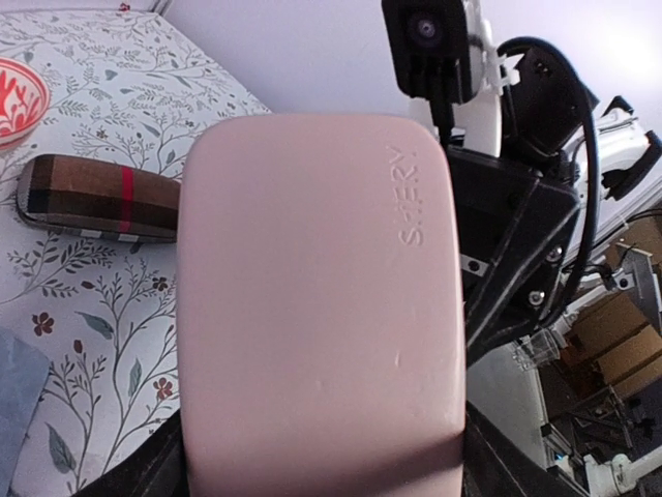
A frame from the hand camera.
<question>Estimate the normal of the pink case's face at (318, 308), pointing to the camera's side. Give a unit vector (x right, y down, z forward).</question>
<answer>[0.08, -0.19, -0.98]</answer>
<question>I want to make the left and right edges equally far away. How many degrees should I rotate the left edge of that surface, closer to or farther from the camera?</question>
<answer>turn it farther from the camera by 2°</answer>
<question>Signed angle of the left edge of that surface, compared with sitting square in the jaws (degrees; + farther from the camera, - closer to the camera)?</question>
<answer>-4</answer>
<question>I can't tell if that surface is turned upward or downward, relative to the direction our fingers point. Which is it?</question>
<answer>up</answer>
